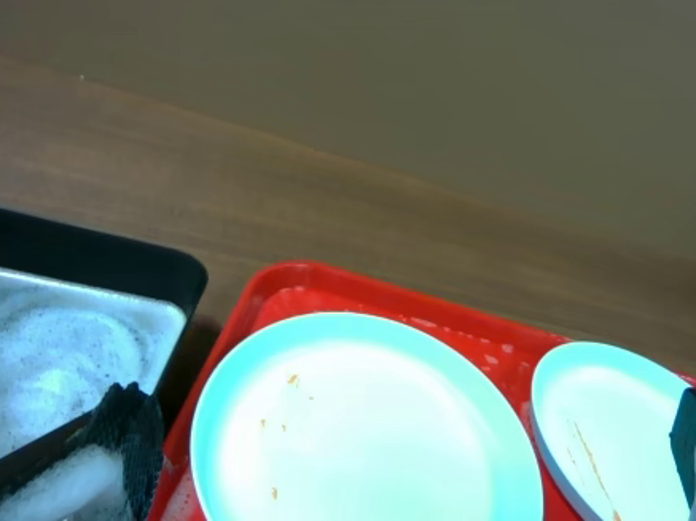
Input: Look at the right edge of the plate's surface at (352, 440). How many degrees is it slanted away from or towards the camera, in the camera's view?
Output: away by 19°
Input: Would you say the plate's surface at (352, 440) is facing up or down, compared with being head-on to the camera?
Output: up
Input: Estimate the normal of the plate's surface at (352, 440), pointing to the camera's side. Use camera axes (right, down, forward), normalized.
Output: x=0.27, y=-0.77, z=-0.57
